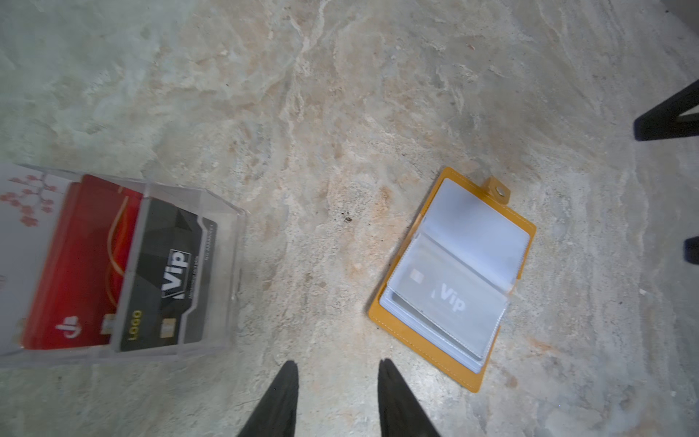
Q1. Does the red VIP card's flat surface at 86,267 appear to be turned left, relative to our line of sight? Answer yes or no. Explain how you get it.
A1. Normal (right, down, forward): [0.83, -0.17, -0.52]
Result: No

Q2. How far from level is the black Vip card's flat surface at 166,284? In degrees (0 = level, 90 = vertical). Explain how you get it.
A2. Normal (right, down, forward): [0.95, -0.11, -0.28]
Up: [0.16, -0.32, -0.94]
Result: 63 degrees

